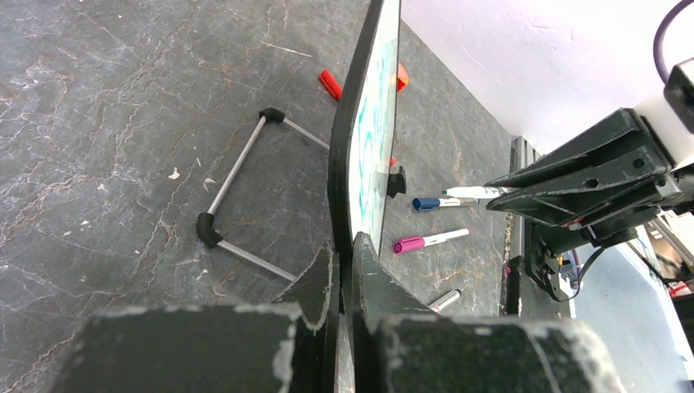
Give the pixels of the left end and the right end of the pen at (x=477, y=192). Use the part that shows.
(x=442, y=192) and (x=514, y=192)
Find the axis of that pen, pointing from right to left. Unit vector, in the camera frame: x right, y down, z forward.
x=-0.94, y=0.01, z=-0.35
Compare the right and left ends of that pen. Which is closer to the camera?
left
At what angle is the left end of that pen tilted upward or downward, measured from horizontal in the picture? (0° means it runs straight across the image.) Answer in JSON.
{"direction": "none", "degrees": 0}
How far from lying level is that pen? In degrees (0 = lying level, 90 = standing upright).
18 degrees
